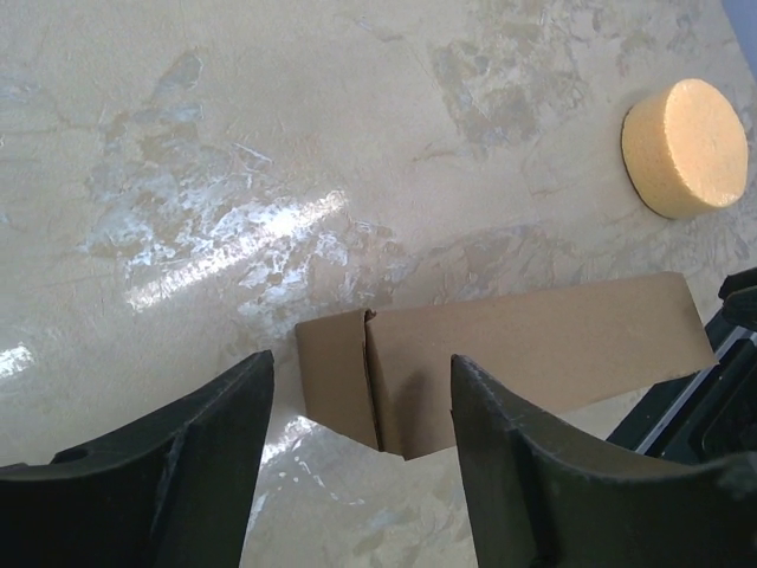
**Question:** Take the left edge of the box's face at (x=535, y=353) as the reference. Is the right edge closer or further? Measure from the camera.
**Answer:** Further

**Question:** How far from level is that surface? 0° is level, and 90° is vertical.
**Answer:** 8°

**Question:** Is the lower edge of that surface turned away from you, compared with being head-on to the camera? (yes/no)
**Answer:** No

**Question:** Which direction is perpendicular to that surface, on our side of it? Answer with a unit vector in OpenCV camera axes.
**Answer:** x=0.37, y=-0.26, z=-0.89

